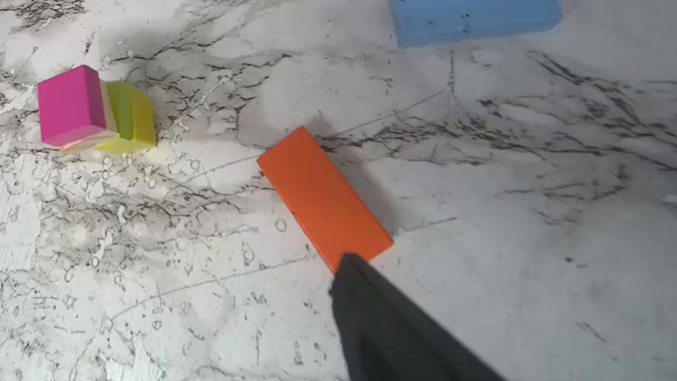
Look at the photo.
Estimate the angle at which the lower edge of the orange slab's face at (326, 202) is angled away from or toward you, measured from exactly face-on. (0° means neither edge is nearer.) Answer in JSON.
{"direction": "toward", "degrees": 1}
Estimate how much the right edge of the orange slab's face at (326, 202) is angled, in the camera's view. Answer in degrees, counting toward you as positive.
2
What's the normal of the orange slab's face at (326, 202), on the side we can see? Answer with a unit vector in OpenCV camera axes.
(-0.01, -0.04, -1.00)
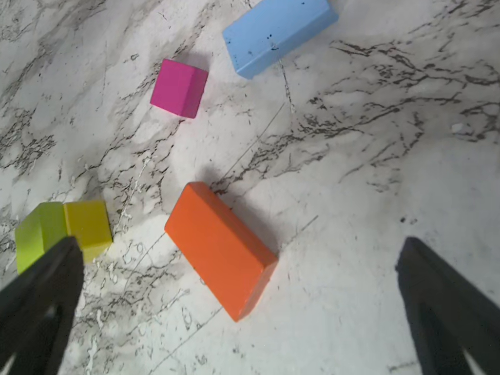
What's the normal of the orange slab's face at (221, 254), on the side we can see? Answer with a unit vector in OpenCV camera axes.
(-0.53, 0.04, -0.85)
